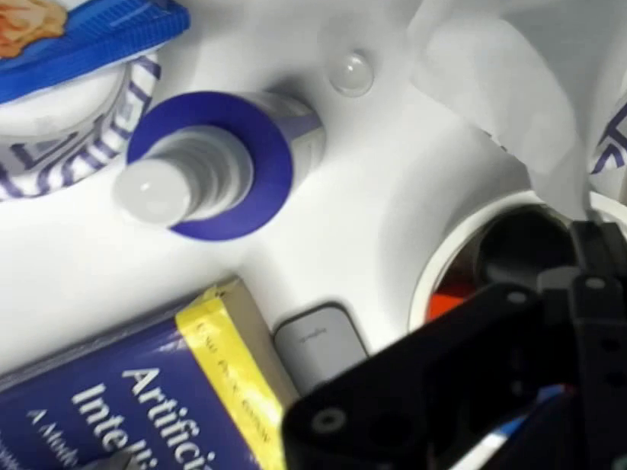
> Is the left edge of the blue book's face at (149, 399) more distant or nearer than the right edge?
more distant
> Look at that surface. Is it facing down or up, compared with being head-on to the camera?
down
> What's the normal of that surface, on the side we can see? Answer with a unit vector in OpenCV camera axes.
x=-0.10, y=0.25, z=-0.96
